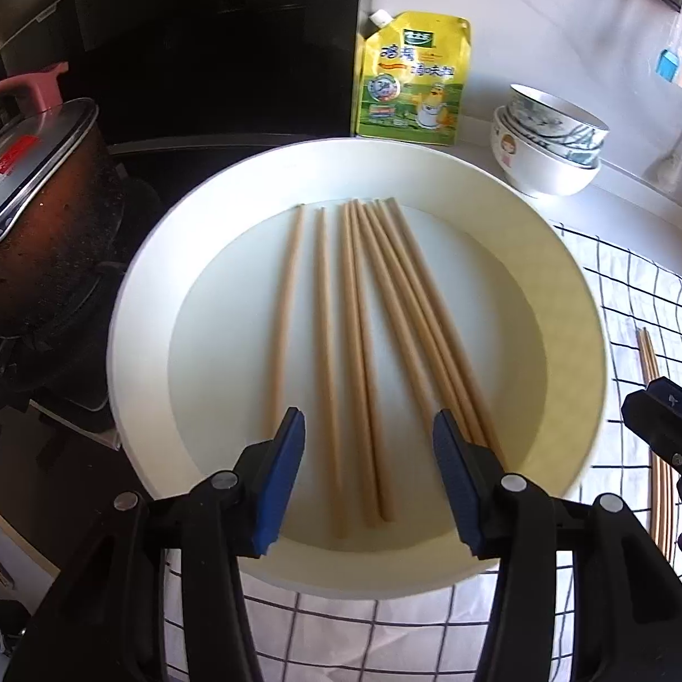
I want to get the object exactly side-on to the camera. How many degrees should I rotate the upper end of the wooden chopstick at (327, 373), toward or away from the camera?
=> Turn it 26 deg toward the camera
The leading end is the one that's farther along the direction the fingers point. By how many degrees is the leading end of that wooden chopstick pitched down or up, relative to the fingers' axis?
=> 47 deg up
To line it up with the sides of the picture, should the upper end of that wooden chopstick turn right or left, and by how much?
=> Turn it 4 deg right
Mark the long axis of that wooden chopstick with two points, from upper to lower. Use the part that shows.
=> (320, 207) and (342, 537)
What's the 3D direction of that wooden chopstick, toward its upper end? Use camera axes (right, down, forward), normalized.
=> x=-0.07, y=-0.90, z=0.43
